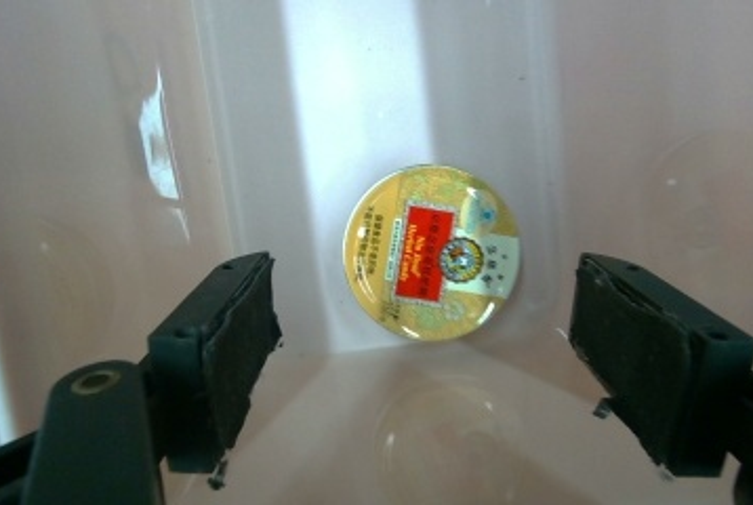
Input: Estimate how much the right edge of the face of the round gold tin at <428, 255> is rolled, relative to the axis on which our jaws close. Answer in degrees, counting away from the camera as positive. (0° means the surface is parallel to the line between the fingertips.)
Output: 1
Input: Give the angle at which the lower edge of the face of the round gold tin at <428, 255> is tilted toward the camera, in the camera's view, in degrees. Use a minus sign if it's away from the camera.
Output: -6
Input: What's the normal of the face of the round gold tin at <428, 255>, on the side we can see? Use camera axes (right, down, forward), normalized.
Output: x=0.01, y=0.09, z=-1.00
